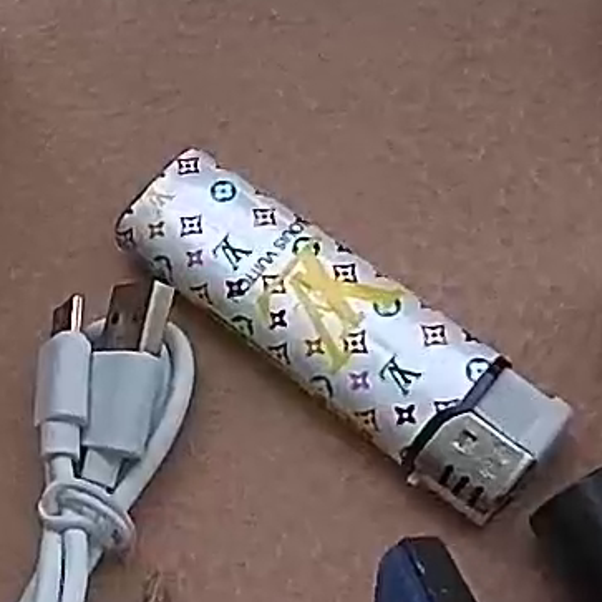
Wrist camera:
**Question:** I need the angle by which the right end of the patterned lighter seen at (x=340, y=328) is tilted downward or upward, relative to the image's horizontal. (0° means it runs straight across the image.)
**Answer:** down by 38°

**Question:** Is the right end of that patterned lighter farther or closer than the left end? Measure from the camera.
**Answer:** closer

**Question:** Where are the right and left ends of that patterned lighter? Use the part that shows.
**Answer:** (x=528, y=480) and (x=149, y=179)

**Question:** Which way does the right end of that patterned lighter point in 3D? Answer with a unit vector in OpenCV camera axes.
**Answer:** x=0.73, y=0.58, z=-0.36

